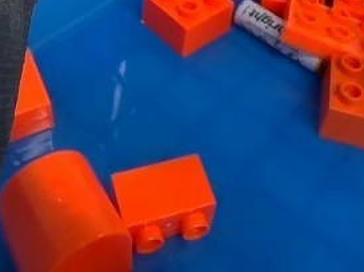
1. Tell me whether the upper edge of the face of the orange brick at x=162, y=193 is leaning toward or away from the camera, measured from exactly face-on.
Away from the camera.
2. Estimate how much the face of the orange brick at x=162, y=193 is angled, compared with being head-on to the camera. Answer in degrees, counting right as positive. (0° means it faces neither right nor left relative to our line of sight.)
3
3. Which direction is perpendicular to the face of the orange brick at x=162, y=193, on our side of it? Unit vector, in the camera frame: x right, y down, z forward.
x=0.07, y=-0.58, z=-0.81
